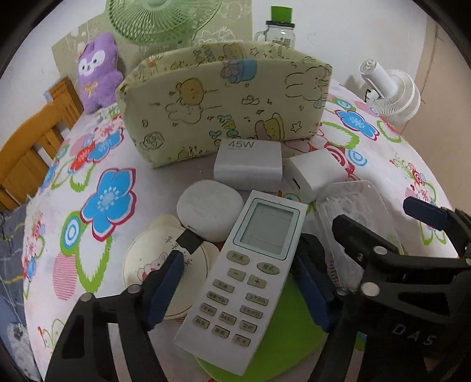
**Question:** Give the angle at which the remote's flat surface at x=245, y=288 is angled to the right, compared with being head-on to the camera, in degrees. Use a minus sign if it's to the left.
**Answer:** -2

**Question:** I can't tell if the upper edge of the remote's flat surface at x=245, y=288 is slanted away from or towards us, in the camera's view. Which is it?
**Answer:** away

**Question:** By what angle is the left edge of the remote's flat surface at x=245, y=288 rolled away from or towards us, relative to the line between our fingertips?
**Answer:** away by 5 deg

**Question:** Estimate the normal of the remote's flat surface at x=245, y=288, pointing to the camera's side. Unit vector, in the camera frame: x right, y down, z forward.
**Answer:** x=-0.08, y=-0.67, z=-0.74

